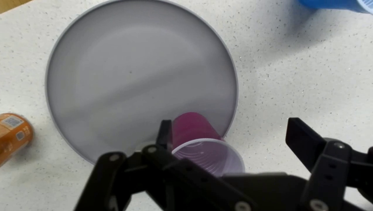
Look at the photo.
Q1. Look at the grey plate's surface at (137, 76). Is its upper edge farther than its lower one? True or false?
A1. False.

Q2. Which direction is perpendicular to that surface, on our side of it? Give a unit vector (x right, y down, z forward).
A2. (0.10, 0.32, -0.94)

